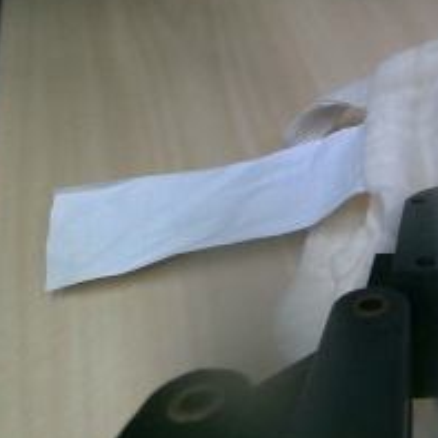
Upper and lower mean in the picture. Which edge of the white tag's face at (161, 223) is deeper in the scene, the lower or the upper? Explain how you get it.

Normal (right, down, forward): x=-0.50, y=-0.42, z=-0.76
Result: the upper edge

